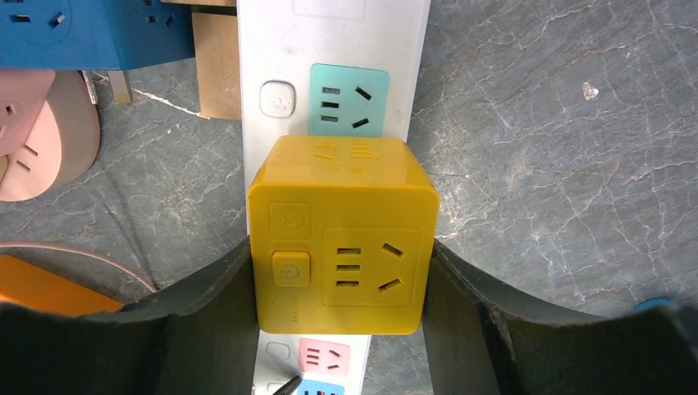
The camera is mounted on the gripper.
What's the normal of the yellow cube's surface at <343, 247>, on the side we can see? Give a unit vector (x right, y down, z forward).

x=0.04, y=0.37, z=-0.93

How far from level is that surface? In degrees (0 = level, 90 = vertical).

9°

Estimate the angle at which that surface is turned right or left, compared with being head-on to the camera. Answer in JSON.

{"direction": "right", "degrees": 2}

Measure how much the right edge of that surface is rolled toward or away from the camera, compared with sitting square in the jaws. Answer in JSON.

{"direction": "away", "degrees": 2}

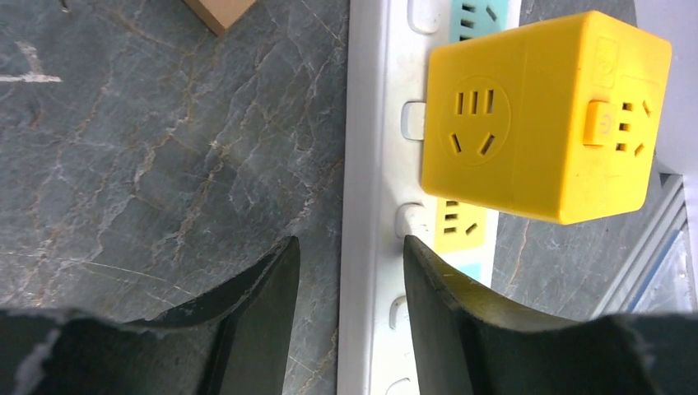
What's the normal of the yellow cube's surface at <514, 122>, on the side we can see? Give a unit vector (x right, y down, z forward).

x=-0.85, y=0.07, z=-0.52

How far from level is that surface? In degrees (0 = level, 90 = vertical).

89°

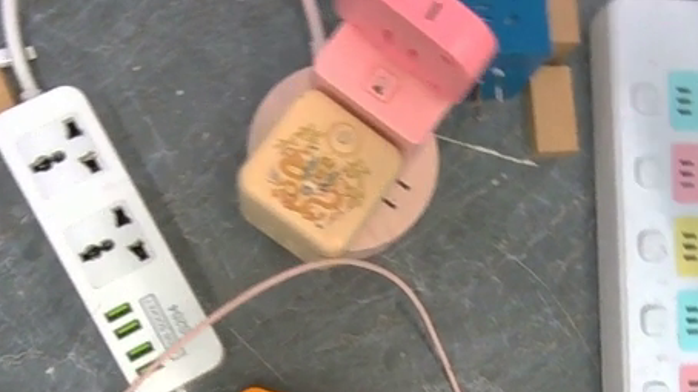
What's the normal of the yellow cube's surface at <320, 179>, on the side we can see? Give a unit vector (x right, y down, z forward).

x=0.14, y=-0.25, z=-0.96

